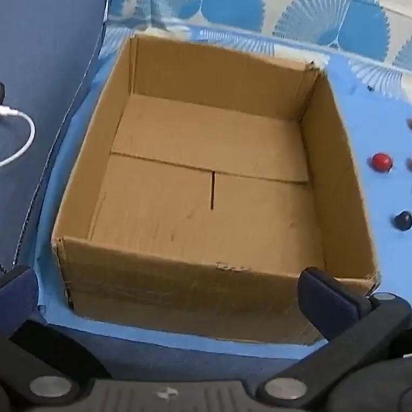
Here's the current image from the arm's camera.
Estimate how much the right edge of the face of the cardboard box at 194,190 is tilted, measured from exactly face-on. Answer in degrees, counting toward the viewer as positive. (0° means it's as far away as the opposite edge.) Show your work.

Normal (right, down, forward): [0.17, -0.60, -0.78]
Result: -11

